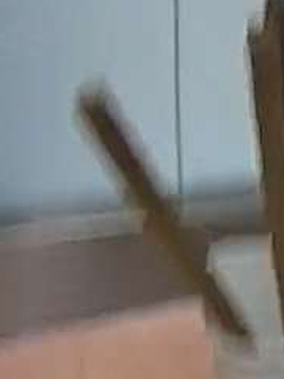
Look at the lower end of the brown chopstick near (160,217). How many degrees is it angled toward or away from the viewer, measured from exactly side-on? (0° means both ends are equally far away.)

Away by 41 degrees.

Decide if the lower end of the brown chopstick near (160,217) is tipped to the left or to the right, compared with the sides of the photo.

Right.

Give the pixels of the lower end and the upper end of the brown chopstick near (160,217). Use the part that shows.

(243,344) and (81,88)

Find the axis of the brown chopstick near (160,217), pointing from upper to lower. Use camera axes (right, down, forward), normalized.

x=0.43, y=0.66, z=0.61

